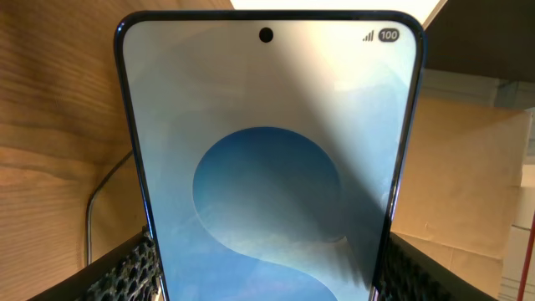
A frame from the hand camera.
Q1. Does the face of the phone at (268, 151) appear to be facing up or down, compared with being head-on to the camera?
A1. Down

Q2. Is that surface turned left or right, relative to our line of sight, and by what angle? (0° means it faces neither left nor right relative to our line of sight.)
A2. 2 degrees left

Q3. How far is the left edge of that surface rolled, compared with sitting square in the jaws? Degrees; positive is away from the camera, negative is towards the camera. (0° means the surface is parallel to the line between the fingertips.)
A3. 2

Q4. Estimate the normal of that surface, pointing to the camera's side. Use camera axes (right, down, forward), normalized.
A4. x=-0.04, y=0.35, z=-0.94

